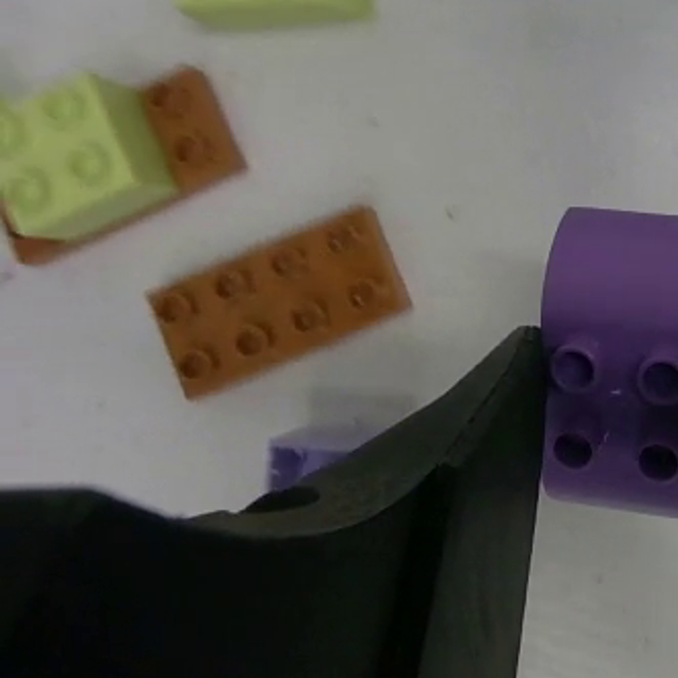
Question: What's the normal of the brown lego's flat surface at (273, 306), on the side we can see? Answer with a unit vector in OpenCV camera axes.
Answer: [-0.38, 0.04, -0.93]

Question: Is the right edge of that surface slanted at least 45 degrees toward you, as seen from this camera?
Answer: no

